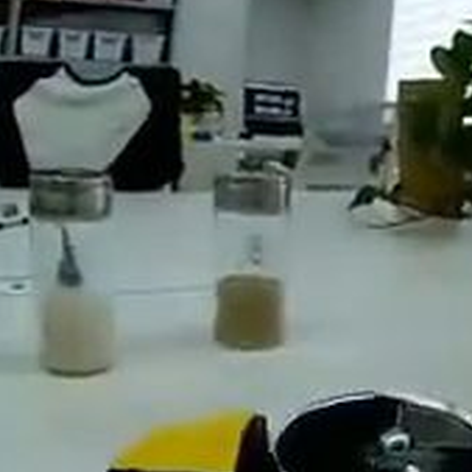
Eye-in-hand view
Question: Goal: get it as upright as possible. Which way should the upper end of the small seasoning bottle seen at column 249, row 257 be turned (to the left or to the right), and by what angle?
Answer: Turn it left by 1°

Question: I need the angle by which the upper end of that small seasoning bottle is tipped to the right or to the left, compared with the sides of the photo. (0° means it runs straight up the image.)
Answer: Right by 2°

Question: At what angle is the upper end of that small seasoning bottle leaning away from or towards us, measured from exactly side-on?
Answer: Towards by 13°

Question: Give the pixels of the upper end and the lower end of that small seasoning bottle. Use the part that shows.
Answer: column 254, row 167 and column 247, row 348

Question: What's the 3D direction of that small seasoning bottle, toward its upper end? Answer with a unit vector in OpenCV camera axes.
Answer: (0.05, -0.98, -0.19)

